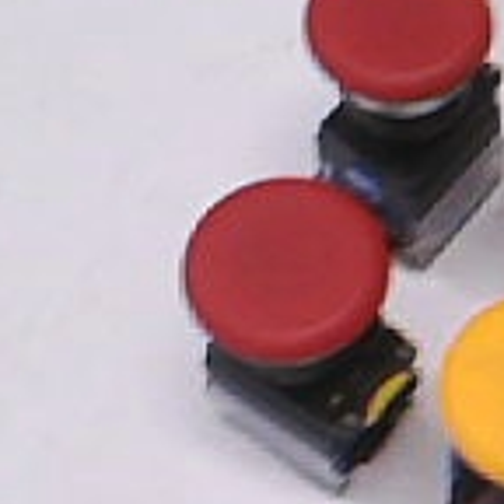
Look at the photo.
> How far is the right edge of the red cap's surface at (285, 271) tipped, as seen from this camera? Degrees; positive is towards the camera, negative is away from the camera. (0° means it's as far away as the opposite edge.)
8
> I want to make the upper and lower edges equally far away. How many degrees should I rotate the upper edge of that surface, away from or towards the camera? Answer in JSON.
{"turn": "towards", "degrees": 27}
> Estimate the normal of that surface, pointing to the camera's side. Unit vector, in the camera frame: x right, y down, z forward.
[-0.14, -0.46, -0.88]
